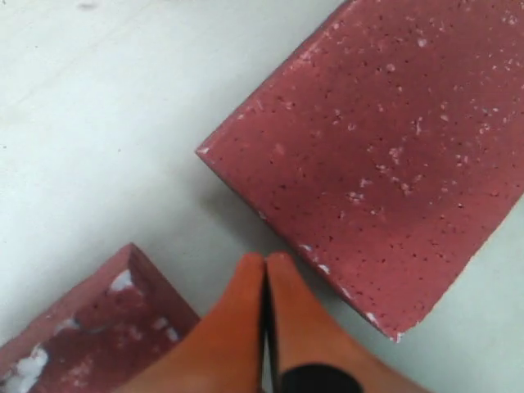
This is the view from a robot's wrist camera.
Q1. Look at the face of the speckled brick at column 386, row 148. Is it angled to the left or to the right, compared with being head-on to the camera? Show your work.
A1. Normal (right, down, forward): (0.24, 0.06, -0.97)
Result: to the right

